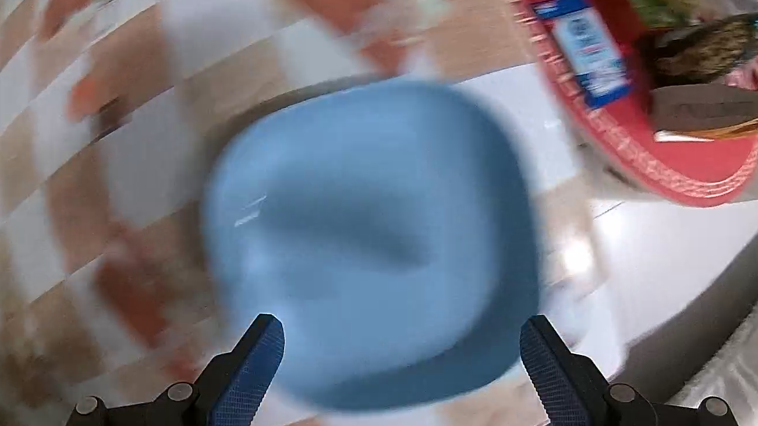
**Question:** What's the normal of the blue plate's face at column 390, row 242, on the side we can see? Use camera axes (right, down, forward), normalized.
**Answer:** x=0.03, y=0.11, z=-0.99

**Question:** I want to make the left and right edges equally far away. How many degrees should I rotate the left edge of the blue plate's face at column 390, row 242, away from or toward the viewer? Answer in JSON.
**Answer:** {"turn": "away", "degrees": 3}

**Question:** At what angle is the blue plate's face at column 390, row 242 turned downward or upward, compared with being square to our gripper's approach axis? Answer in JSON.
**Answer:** {"direction": "up", "degrees": 7}

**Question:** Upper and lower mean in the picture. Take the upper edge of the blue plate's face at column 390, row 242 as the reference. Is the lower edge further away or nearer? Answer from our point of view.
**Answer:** Further away.

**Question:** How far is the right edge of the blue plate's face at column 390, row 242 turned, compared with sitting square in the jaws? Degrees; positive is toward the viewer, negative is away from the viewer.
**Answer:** -5

